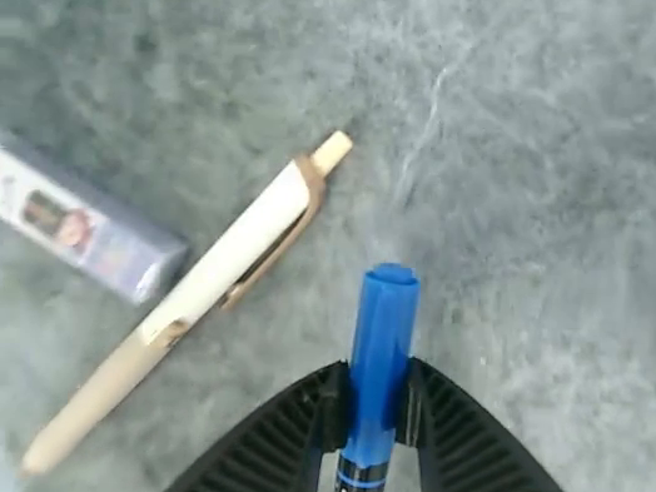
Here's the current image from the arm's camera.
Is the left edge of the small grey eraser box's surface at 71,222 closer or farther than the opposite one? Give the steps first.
Normal (right, down, forward): [-0.23, 0.14, -0.96]
Result: Farther.
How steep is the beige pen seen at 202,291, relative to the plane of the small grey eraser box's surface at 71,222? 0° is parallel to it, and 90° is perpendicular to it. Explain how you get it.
Ends: upper 350,140; lower 25,473
Axis, lower to upper (right, down, forward): [0.68, -0.67, -0.28]
Other normal: [-0.23, 0.14, -0.96]
Result: 1 deg.
